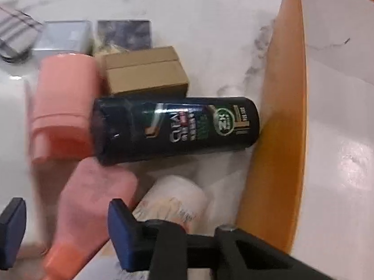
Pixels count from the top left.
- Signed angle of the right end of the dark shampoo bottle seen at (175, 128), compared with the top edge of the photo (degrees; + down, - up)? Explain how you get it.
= Ends: right (259, 122); left (91, 134)
Result: -4
